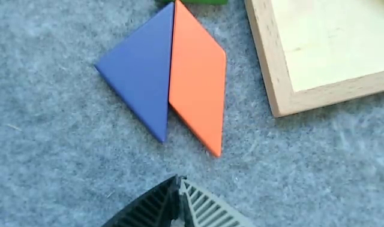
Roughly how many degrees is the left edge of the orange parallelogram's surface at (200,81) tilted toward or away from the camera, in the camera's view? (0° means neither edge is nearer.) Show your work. Normal (right, down, forward): [0.09, -0.15, -0.98]
Result: Toward the camera by 7 degrees.
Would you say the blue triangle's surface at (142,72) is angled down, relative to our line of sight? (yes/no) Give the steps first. Normal (right, down, forward): [0.08, -0.15, -0.98]
Result: No.
